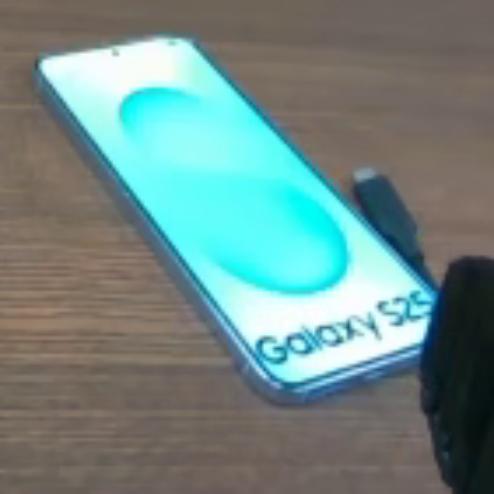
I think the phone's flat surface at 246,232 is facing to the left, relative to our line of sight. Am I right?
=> no
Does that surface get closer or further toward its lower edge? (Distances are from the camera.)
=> closer
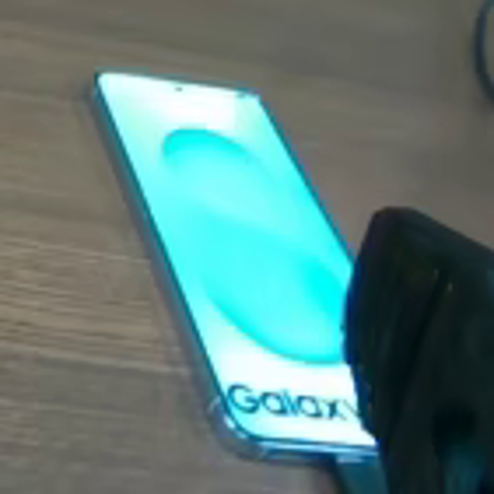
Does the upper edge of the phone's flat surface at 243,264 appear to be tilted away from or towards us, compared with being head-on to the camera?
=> away
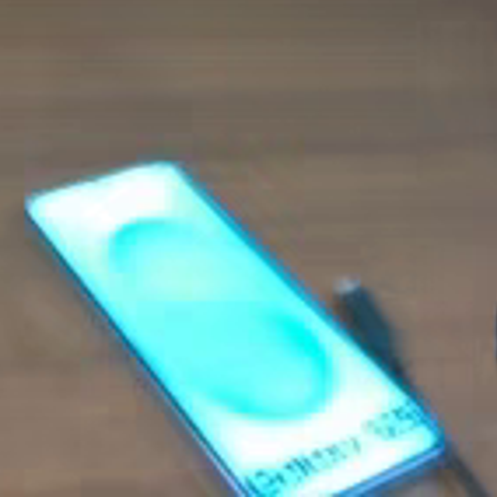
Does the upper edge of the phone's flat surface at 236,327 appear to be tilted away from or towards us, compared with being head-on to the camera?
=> away
